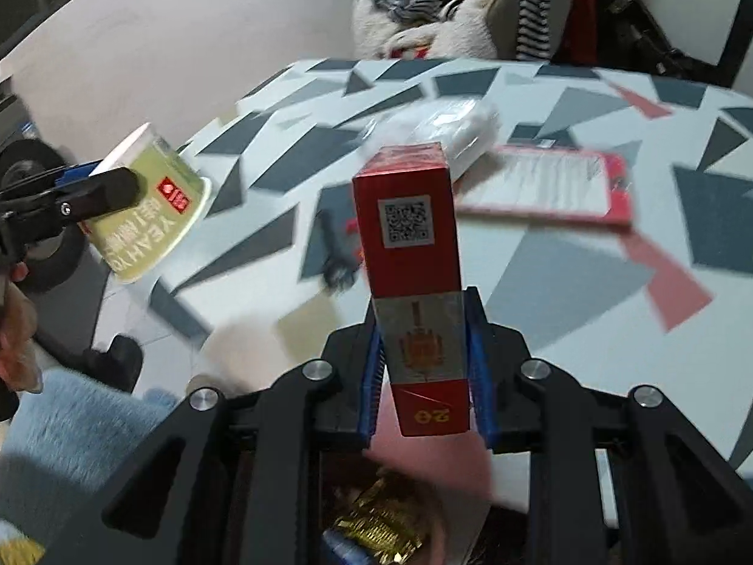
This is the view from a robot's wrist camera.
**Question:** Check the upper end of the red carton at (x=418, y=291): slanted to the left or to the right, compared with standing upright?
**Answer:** right

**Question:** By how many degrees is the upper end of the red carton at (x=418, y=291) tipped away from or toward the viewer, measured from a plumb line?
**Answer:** away by 21 degrees

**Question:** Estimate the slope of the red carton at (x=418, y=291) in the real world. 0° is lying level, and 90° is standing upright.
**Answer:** 67 degrees

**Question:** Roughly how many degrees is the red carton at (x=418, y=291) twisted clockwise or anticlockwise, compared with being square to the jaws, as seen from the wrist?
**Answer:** anticlockwise by 6 degrees

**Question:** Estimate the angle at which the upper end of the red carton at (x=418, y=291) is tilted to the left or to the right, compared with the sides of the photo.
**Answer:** left by 7 degrees

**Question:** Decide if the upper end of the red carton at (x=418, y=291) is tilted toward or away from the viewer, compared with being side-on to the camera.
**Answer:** toward

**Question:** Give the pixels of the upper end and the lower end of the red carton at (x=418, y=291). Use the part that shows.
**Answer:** (x=401, y=145) and (x=437, y=435)

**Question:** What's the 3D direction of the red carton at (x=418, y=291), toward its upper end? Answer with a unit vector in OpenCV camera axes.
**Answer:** (-0.15, -0.87, -0.47)

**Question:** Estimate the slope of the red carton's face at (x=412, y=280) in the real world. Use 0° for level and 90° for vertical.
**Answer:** 68 degrees

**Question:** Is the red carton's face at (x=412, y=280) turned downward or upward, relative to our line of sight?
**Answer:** down

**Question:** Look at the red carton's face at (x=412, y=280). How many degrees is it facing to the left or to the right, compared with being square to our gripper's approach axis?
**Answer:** 0 degrees

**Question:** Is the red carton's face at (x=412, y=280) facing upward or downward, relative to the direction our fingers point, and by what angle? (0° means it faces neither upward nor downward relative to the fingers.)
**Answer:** down by 3 degrees

